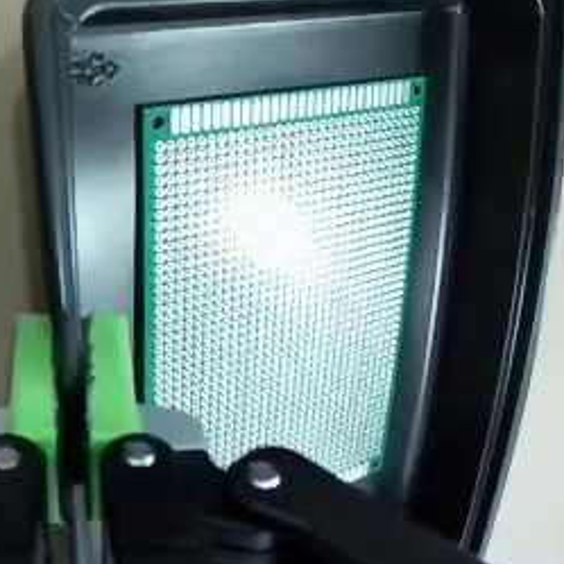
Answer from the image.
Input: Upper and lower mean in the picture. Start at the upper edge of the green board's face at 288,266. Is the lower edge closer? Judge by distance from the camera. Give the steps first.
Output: Normal (right, down, forward): x=0.54, y=0.36, z=-0.76
Result: No.
